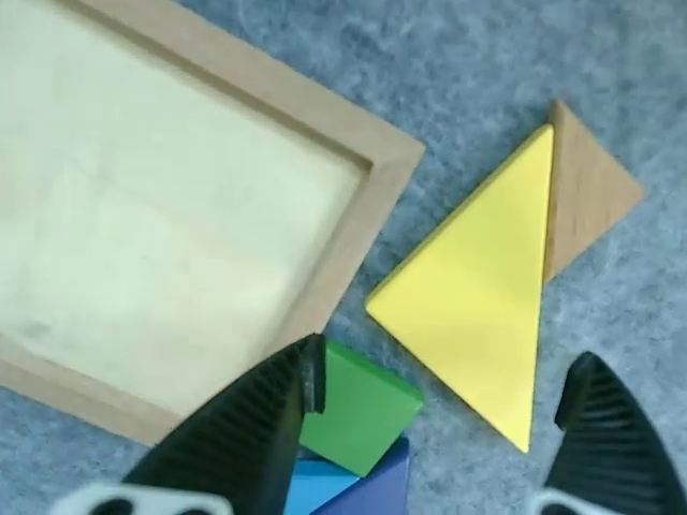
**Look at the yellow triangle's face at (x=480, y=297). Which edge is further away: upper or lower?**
the lower edge

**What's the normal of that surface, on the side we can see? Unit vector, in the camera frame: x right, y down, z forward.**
(-0.04, 0.32, -0.95)

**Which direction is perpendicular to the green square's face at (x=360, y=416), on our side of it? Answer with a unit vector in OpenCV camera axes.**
(-0.05, 0.32, -0.95)

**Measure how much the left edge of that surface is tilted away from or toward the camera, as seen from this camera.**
away from the camera by 2°

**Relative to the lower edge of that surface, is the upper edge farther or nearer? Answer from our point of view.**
nearer

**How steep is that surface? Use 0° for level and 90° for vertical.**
2°

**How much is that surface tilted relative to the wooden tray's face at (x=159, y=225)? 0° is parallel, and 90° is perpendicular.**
1°

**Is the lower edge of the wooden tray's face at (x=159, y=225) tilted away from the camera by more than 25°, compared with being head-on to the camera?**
no

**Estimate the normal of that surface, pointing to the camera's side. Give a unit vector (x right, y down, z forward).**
(-0.03, 0.33, -0.95)

